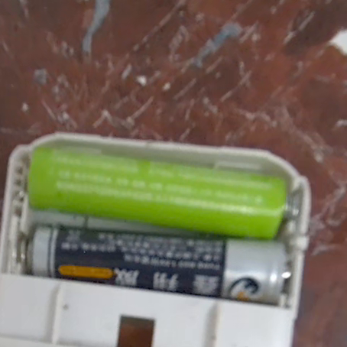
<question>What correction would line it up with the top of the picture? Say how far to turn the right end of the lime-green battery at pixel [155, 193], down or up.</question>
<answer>Turn it 8° up</answer>
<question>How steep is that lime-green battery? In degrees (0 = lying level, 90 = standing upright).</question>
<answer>1°</answer>
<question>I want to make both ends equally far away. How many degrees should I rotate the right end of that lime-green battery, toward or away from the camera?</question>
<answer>Turn it 3° away from the camera</answer>
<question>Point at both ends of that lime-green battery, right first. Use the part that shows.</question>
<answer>[285, 212] and [29, 175]</answer>
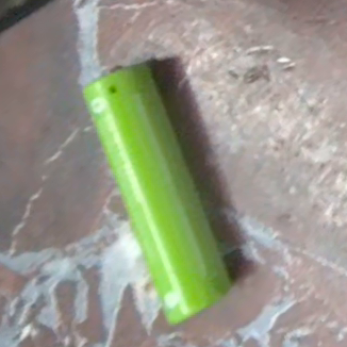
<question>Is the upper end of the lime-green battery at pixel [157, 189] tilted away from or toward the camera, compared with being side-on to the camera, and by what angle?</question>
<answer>0°</answer>
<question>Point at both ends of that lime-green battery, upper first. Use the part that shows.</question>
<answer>[112, 72] and [203, 309]</answer>
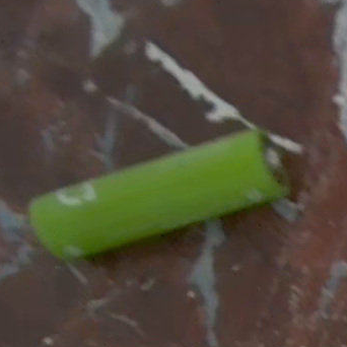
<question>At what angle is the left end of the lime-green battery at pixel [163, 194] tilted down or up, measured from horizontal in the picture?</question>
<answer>19° down</answer>
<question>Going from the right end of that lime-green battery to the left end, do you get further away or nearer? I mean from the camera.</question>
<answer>Further away</answer>
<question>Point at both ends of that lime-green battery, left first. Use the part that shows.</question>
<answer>[38, 237] and [277, 155]</answer>
